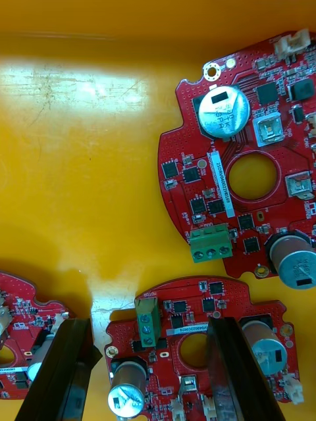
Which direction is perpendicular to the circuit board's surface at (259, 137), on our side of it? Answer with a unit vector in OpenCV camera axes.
[-0.17, 0.31, -0.94]
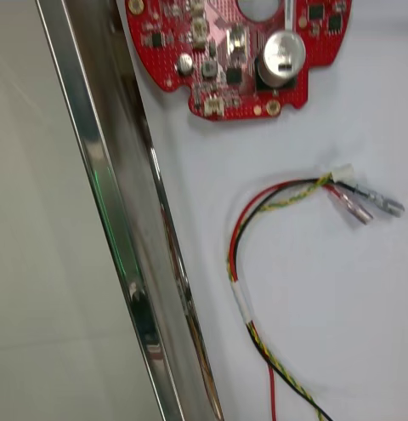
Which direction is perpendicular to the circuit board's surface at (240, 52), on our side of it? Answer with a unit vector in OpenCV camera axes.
[0.04, 0.09, -1.00]
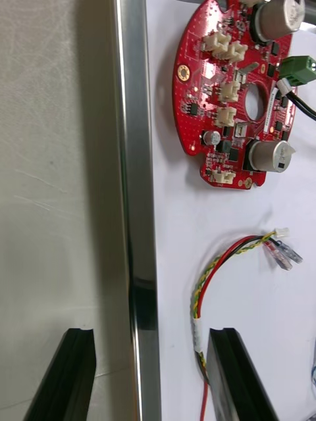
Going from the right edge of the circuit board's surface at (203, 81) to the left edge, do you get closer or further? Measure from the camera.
Closer
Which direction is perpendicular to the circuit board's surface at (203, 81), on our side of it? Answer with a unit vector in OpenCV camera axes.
[0.48, 0.20, -0.85]
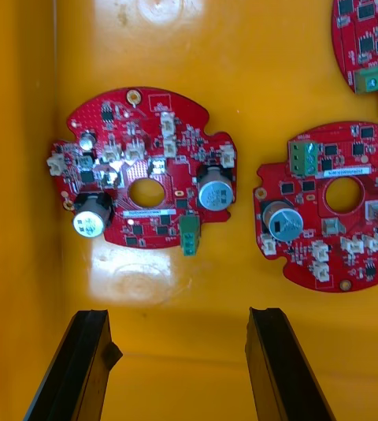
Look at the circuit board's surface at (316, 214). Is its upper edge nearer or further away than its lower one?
Nearer
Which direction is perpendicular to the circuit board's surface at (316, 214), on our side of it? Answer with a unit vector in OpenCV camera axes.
[-0.02, 0.28, -0.96]
